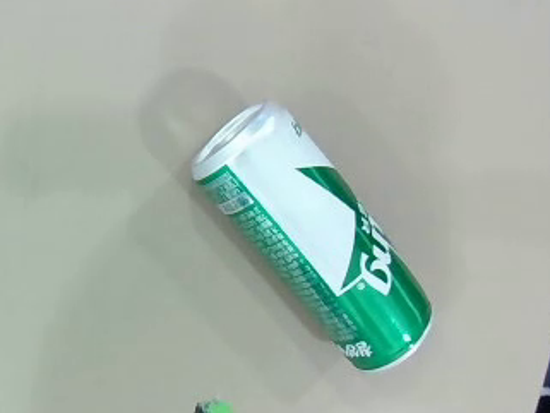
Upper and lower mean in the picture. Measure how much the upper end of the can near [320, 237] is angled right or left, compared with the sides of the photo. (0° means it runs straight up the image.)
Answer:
36° left
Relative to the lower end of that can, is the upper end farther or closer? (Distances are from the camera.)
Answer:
closer
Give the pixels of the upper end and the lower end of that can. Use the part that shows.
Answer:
[229, 121] and [403, 359]
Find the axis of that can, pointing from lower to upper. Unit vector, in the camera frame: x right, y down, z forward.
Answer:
(-0.60, -0.77, -0.22)
